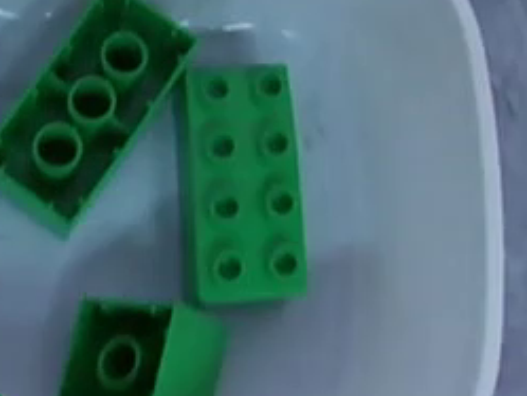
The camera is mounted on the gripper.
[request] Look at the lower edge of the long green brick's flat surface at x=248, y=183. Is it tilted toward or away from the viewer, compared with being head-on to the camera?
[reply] Toward the viewer.
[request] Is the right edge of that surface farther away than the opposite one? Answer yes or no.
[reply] Yes.
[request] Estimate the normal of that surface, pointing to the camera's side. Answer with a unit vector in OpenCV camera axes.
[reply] x=0.26, y=-0.23, z=-0.94
